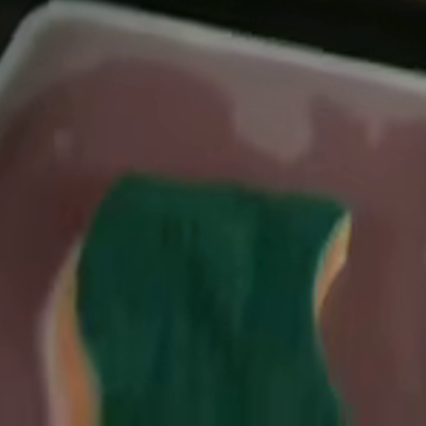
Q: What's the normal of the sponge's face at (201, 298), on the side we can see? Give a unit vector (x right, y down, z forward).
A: x=0.08, y=-0.55, z=-0.83
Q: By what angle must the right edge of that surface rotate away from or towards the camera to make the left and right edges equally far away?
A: Turn it towards the camera by 4°
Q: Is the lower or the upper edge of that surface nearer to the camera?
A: Lower
